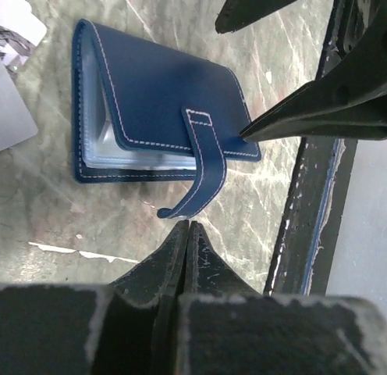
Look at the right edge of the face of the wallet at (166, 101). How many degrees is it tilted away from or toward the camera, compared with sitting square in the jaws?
39° away from the camera
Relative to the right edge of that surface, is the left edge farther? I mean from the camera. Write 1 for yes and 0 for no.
0
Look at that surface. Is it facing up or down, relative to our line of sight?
Up
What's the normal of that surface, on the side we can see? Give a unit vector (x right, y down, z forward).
[0.61, -0.39, -0.69]
